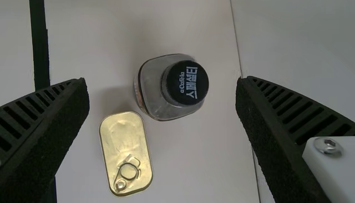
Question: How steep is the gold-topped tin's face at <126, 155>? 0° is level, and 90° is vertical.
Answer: 3°

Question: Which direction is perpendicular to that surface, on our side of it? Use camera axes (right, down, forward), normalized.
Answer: [0.25, 0.03, -0.97]

